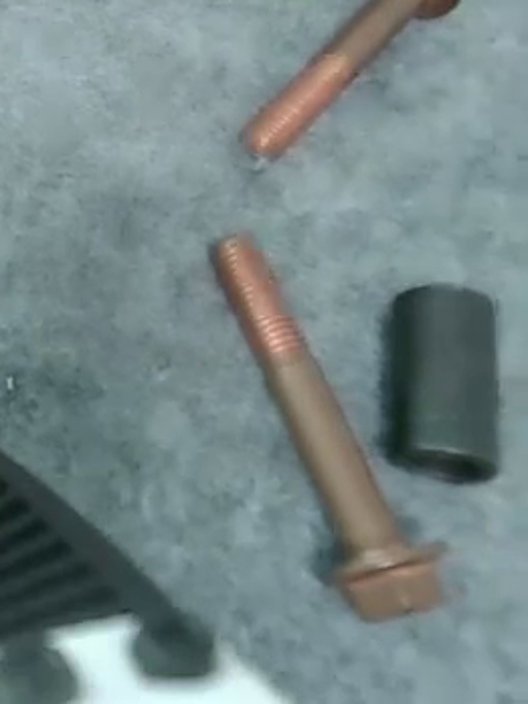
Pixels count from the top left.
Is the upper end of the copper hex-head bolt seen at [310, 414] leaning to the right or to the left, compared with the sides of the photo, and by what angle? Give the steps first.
Ends: upper [227, 238]; lower [403, 615]
Result: 25 deg left

